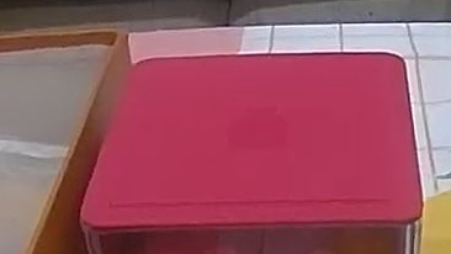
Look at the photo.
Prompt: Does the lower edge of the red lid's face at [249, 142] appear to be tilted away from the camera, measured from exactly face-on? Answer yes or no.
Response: No.

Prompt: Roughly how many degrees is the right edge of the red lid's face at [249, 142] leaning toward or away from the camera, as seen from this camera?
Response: 7 degrees toward.

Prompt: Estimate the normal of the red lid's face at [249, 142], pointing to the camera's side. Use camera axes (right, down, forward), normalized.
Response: (-0.08, -0.83, -0.55)

